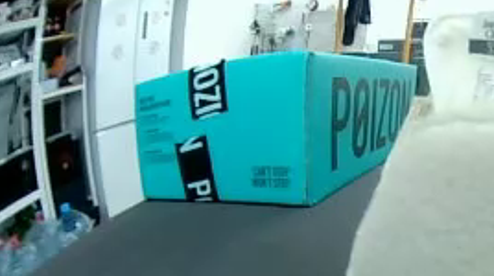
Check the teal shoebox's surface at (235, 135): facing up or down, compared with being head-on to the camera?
down
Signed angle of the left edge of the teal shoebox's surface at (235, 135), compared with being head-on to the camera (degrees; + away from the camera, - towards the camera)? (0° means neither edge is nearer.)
39
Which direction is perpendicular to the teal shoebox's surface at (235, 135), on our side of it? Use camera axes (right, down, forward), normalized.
(-0.60, 0.16, -0.79)
